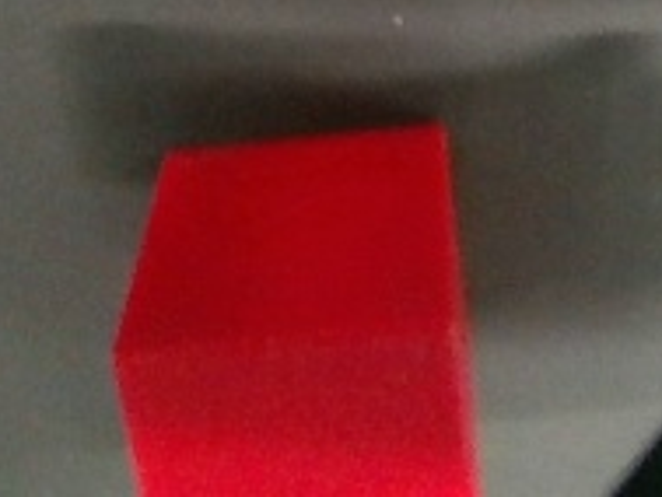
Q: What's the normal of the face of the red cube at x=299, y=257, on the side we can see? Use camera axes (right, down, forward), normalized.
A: x=-0.12, y=-0.82, z=-0.57
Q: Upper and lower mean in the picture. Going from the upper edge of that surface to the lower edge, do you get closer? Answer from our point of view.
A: Yes
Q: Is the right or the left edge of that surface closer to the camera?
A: The right edge
